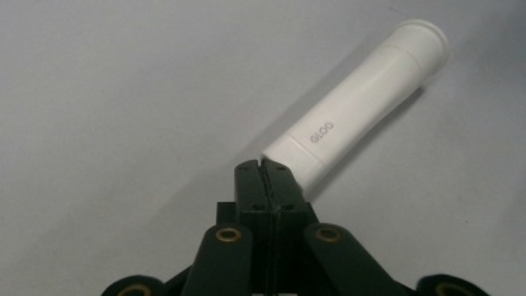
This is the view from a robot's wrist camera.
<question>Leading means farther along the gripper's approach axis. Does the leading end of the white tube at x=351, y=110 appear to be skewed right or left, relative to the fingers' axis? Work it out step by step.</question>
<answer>Ends: right x=439, y=29; left x=282, y=175
Axis, left to right (right, down, forward): [0.71, -0.64, 0.29]
Fingers: [-0.11, -0.24, 0.97]
Result: right</answer>
